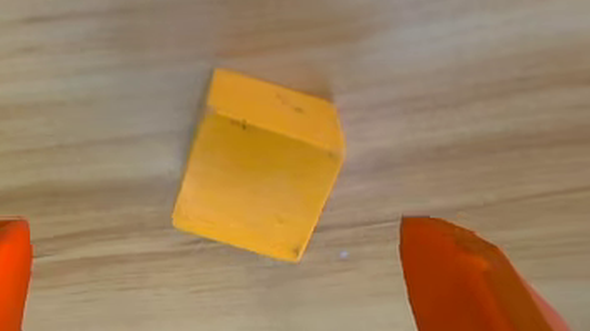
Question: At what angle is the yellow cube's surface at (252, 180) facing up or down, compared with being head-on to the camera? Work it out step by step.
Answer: Normal (right, down, forward): (0.05, 0.38, -0.92)
Result: 24° down.

